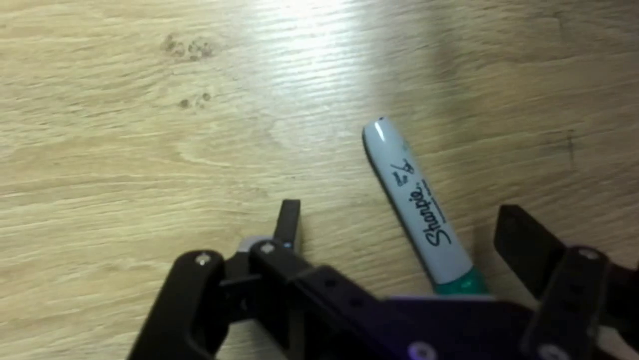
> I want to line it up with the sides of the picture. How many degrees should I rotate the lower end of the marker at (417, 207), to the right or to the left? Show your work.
Ends: lower (469, 301); upper (370, 122)
Result: Turn it to the left by 29°
